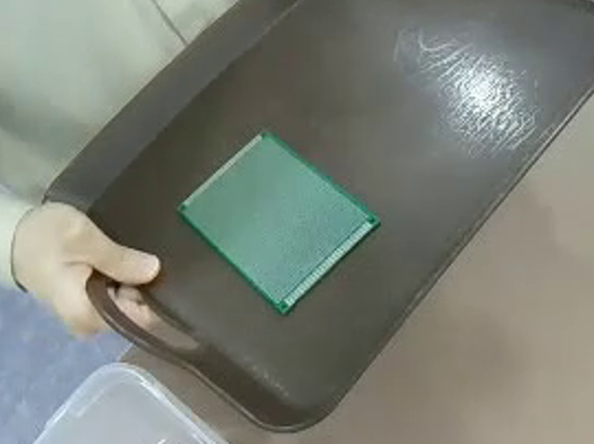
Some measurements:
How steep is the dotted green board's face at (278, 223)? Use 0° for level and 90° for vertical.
2°
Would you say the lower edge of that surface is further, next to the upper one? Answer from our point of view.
nope
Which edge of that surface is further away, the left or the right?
left
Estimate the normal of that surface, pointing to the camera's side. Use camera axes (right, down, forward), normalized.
[-0.30, -0.50, -0.81]
